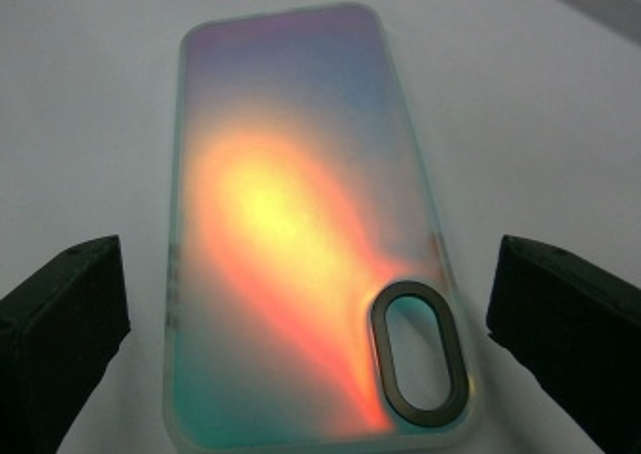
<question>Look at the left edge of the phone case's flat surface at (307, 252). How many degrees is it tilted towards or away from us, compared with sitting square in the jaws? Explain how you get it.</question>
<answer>Normal (right, down, forward): (0.03, -0.44, -0.90)
Line between the fingertips: (0.99, 0.01, 0.13)
Result: 5 degrees away</answer>
